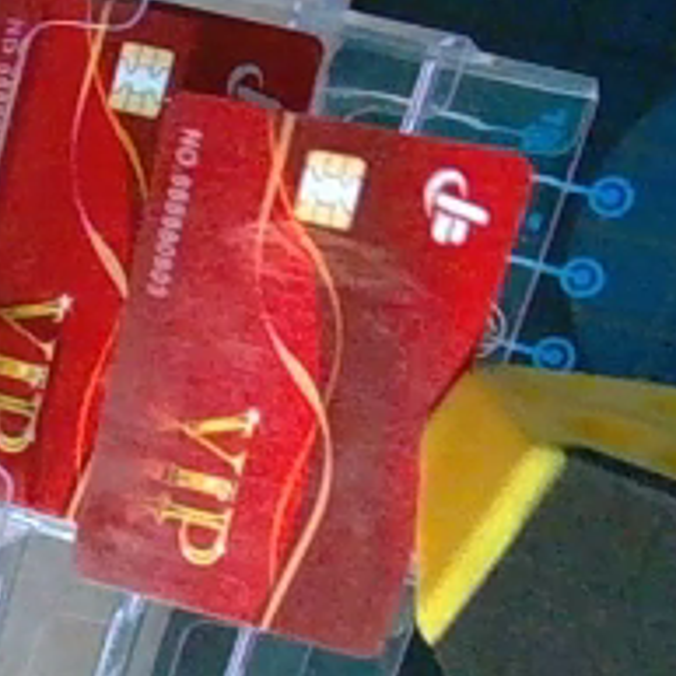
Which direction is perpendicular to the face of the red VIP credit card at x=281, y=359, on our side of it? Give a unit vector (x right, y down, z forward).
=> (-0.07, 0.18, -0.98)
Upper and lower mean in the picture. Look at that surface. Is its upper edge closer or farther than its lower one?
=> closer
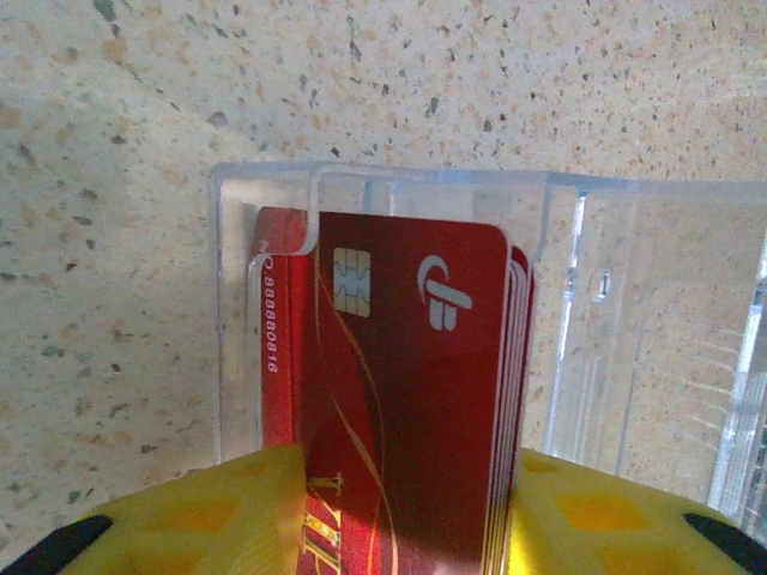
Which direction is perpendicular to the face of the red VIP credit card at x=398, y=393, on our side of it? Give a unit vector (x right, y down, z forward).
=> (-0.62, 0.12, -0.78)
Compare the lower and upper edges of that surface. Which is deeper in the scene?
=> lower
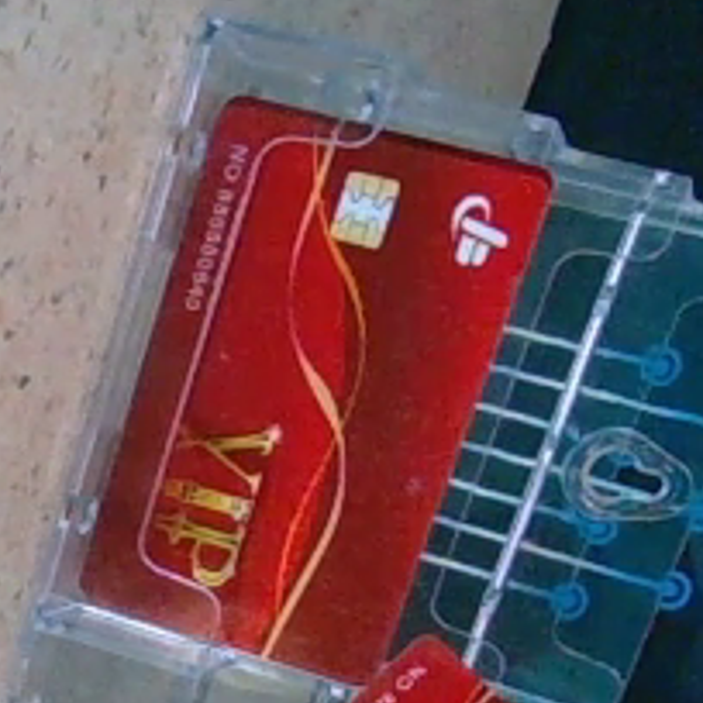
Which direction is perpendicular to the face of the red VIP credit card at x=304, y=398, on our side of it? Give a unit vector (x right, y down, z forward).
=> (0.04, -0.01, -1.00)
